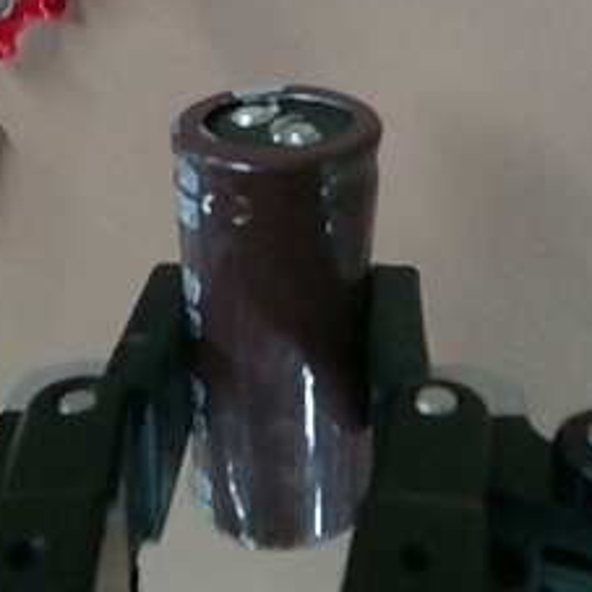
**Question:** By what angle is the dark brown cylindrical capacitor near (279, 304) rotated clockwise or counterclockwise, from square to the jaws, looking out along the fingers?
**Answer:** 0°

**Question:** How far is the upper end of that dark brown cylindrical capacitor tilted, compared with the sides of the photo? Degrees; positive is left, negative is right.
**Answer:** 2

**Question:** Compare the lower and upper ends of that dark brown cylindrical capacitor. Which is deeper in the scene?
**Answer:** lower

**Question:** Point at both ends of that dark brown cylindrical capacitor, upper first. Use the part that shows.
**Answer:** (272, 88) and (286, 547)

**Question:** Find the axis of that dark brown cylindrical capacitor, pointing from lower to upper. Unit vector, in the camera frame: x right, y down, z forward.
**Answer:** [-0.03, -0.87, -0.49]

